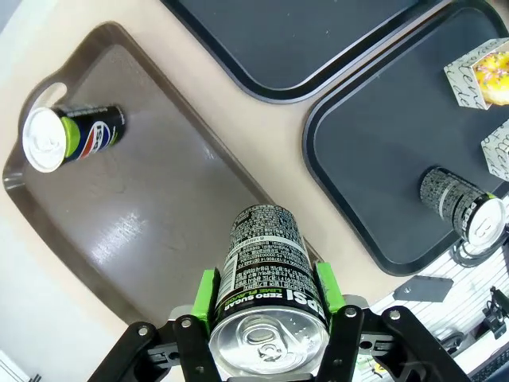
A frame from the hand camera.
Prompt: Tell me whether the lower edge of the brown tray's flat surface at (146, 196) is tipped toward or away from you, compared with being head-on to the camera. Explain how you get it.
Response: Normal (right, down, forward): (-0.03, 0.33, -0.94)
Result: away

